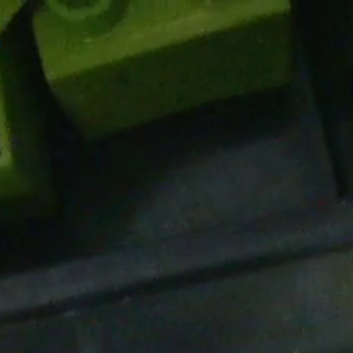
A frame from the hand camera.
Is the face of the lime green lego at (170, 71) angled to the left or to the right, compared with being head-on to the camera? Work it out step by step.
Normal (right, down, forward): x=0.20, y=0.88, z=-0.43
Result: To the right
